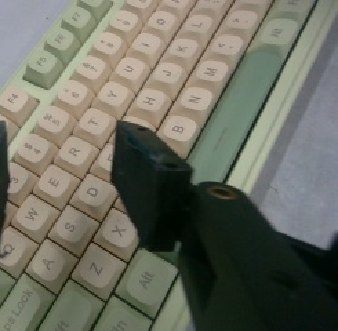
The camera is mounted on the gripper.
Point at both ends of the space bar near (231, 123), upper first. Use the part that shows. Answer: (266, 52) and (200, 184)
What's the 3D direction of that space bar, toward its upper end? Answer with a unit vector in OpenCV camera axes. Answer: x=0.41, y=-0.80, z=0.43
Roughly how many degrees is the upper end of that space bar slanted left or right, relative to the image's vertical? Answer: right by 27°
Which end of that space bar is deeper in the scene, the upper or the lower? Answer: the upper end
